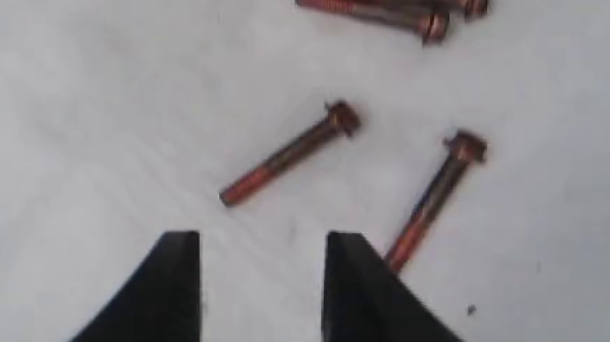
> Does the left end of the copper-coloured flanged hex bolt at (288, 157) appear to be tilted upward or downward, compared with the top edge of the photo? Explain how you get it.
Ends: left (222, 202); right (354, 111)
Result: downward
